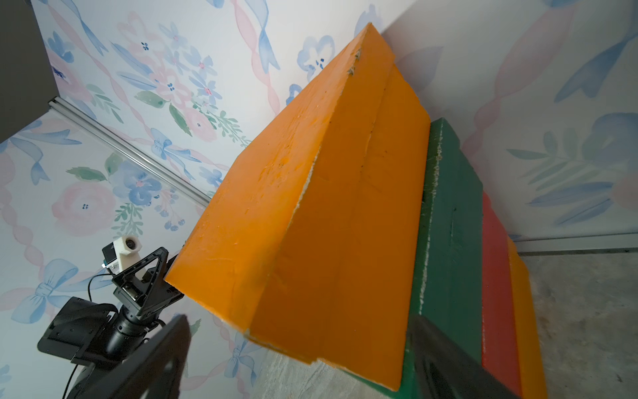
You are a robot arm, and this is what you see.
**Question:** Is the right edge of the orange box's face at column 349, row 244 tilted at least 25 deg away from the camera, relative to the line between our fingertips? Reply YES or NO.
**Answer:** YES

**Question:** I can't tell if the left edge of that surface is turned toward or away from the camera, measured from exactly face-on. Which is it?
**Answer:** toward the camera

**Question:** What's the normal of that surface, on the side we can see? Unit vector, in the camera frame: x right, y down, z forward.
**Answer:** x=0.65, y=-0.18, z=-0.73

